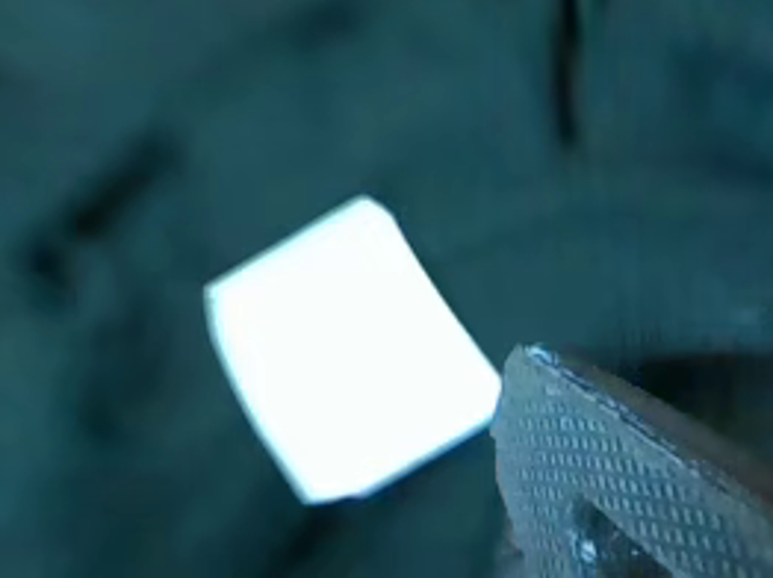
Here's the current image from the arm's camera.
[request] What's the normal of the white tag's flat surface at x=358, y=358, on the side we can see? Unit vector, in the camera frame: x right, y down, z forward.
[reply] (-0.21, -0.17, -0.96)
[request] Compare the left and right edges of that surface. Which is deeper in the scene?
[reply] Left.
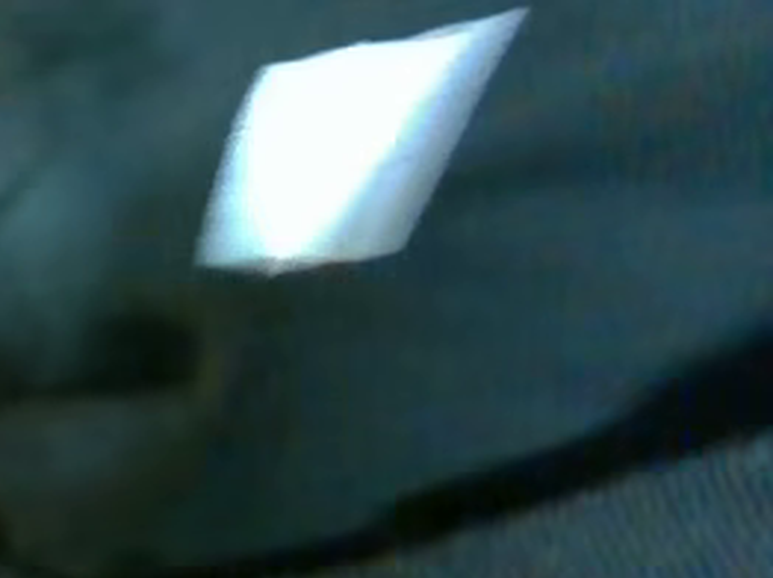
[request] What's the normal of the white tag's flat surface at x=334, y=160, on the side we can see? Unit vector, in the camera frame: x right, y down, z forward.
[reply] (0.10, -0.03, -0.99)
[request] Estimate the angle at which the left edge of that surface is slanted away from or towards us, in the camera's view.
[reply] 3° towards.
